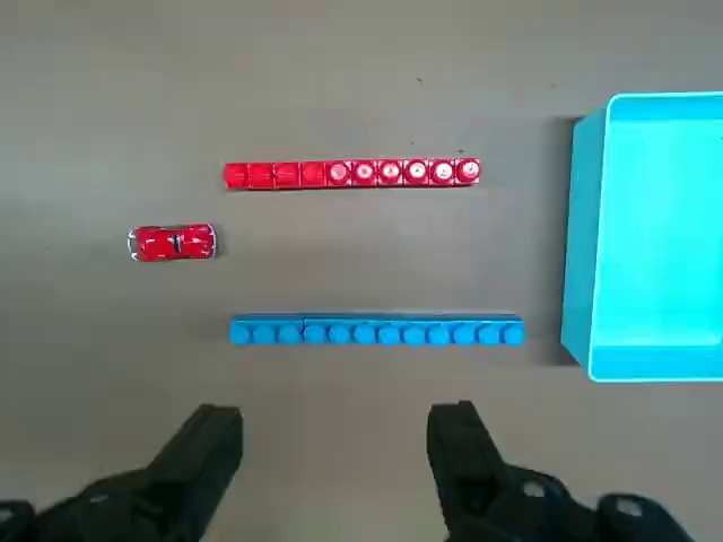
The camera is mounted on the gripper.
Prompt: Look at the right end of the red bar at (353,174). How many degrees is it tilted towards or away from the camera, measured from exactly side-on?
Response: 2 degrees towards the camera

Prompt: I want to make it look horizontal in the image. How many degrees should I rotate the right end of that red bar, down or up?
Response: turn it 1 degree down

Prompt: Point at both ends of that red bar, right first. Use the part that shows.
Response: (481,172) and (224,177)

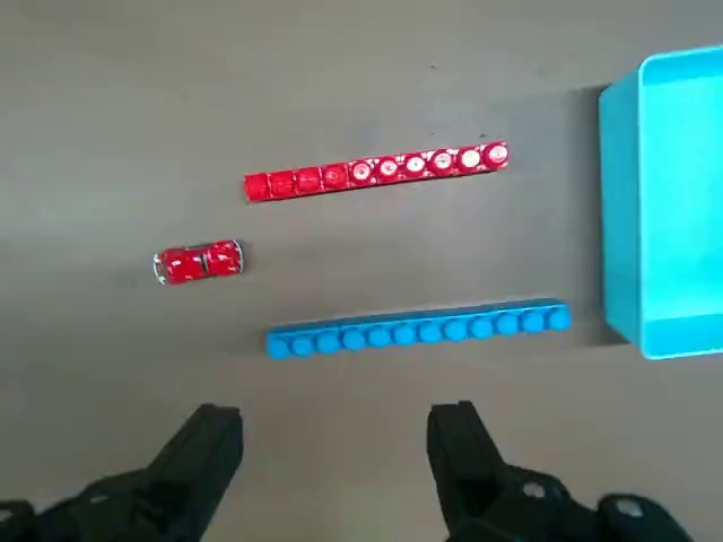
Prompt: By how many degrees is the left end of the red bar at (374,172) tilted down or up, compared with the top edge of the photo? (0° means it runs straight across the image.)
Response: 8 degrees down

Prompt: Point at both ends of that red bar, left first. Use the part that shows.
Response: (244,190) and (508,154)

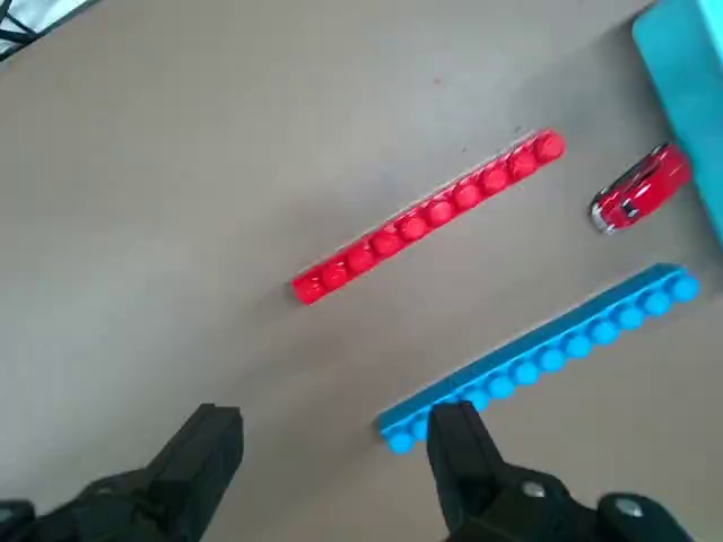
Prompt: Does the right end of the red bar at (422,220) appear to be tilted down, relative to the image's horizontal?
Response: no

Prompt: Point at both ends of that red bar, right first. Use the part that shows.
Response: (561,136) and (297,296)

